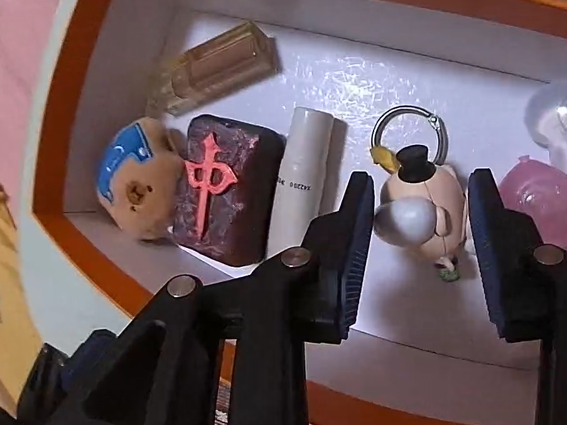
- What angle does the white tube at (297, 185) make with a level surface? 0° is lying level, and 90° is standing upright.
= 4 degrees
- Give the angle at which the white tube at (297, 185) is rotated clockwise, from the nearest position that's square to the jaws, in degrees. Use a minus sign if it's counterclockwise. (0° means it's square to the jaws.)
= 16
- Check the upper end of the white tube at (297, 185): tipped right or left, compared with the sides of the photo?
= right
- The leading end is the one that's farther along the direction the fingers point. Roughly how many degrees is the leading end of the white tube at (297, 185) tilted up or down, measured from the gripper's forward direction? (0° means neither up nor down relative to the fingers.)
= 62 degrees up
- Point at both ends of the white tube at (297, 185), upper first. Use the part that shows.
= (318, 111) and (279, 261)
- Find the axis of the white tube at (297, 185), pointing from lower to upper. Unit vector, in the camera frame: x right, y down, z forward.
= [0.26, -0.95, -0.19]
